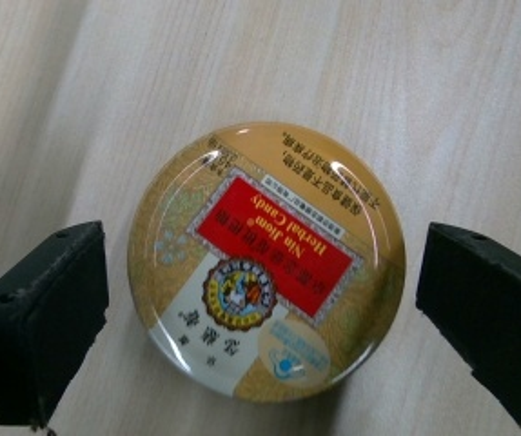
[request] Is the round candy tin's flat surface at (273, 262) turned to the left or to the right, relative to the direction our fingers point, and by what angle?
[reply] right by 1°
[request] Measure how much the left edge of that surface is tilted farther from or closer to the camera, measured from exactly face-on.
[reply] closer by 7°
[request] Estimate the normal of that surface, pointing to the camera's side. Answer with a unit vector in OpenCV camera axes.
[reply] [0.09, -0.13, -0.99]
